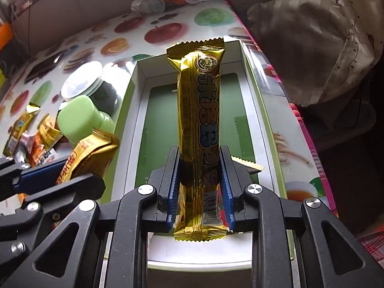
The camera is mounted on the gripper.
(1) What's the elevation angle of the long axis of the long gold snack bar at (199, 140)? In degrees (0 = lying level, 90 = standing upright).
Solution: 37°
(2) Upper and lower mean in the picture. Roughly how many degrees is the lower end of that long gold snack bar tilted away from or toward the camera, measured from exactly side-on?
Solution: away from the camera by 10°
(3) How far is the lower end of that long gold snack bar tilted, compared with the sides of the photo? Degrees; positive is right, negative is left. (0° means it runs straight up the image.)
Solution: 0
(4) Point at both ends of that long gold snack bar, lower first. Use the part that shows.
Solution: (198, 240) and (200, 38)
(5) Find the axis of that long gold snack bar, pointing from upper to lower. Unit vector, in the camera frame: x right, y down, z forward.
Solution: (-0.01, 0.99, 0.15)
